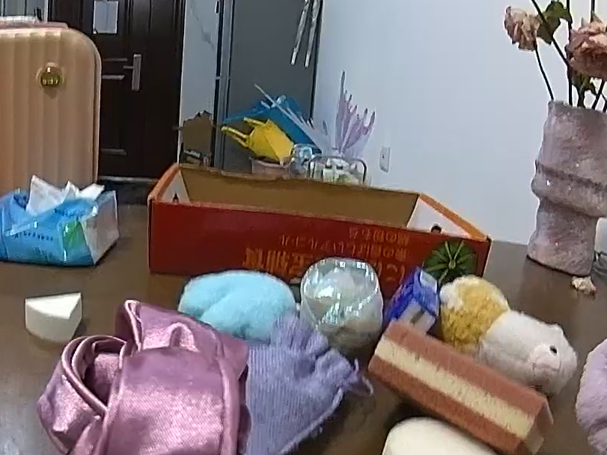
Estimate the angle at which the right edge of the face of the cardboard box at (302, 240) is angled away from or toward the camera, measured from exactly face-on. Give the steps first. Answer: Normal (right, down, forward): x=0.11, y=0.29, z=-0.95
Result: 7 deg away
